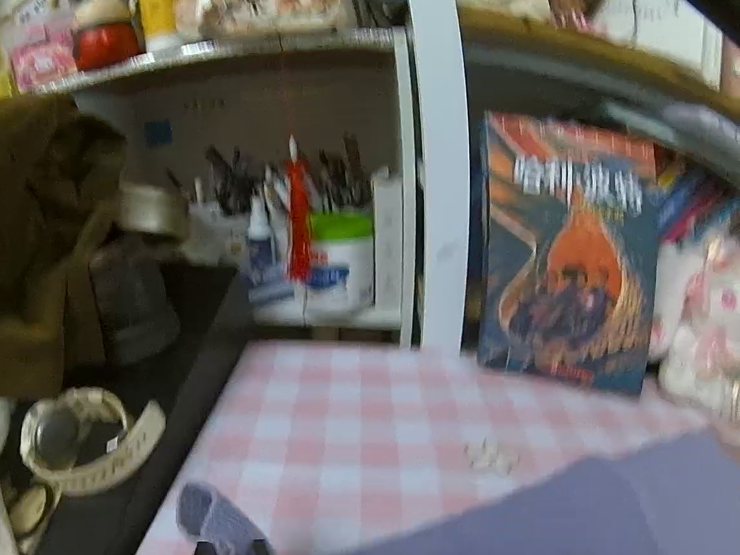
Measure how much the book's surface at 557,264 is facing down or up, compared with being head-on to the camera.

0°

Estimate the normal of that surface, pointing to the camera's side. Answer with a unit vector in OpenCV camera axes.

(-0.23, 0.05, -0.97)

